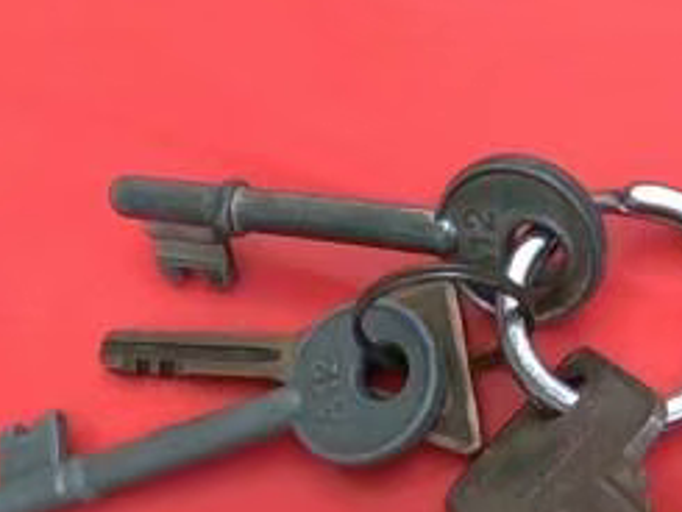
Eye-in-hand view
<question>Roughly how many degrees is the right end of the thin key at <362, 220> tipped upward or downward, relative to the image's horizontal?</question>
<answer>2 deg up</answer>
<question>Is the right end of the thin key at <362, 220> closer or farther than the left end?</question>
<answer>Closer</answer>
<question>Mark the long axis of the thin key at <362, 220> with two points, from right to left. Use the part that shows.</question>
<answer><608, 213> and <114, 228></answer>
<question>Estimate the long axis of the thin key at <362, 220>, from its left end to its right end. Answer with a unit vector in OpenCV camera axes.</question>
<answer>(0.86, -0.02, -0.50)</answer>
